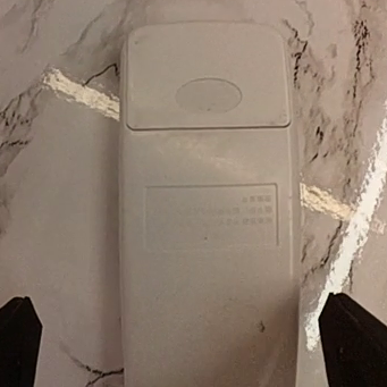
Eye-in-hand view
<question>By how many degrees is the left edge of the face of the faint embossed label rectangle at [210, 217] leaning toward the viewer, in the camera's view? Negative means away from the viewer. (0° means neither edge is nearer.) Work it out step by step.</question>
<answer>Normal (right, down, forward): [0.00, 0.03, -1.00]
Result: 3</answer>
